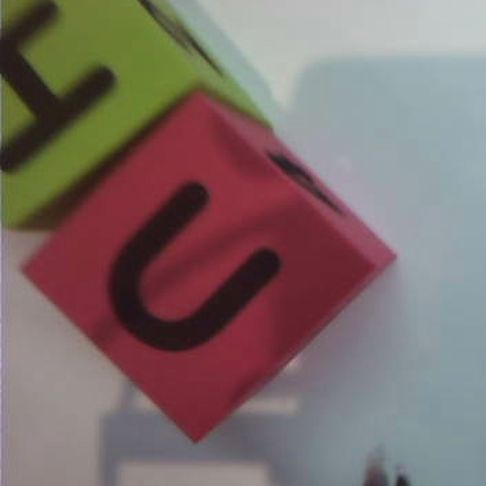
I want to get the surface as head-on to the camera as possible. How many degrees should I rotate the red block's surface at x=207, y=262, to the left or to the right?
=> Turn it 21° right
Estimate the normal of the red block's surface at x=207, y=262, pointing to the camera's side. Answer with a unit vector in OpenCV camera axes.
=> [-0.31, -0.04, -0.95]
